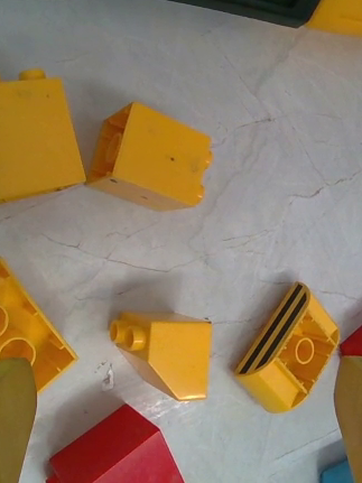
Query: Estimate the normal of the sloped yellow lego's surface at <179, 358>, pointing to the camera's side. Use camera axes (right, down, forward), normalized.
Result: x=0.49, y=0.00, z=-0.87
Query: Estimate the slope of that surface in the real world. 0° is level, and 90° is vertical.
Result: 2°
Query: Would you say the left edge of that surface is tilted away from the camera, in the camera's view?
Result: no
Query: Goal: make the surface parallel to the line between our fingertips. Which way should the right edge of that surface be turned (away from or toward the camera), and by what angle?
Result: turn it 29° toward the camera
